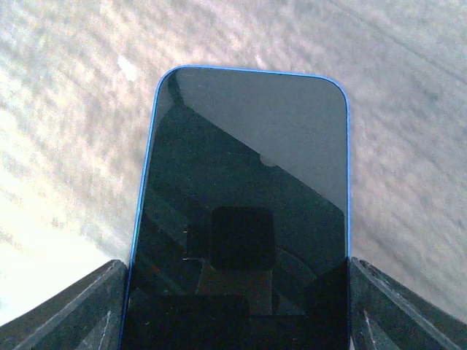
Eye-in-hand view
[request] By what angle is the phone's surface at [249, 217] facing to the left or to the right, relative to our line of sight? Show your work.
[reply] Normal (right, down, forward): (0.03, -0.24, -0.97)
Result: 5 degrees right
